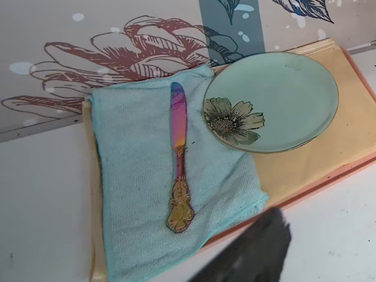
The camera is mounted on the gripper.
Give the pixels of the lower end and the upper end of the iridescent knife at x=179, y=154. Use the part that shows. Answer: x=182, y=231 and x=176, y=82
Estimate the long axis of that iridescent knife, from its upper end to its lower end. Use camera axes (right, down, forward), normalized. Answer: [0.10, 0.79, -0.60]
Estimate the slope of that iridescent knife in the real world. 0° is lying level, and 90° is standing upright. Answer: 2°.
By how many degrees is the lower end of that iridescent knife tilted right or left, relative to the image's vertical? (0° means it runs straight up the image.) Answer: 2° right.
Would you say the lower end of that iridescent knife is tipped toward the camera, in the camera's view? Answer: Yep.
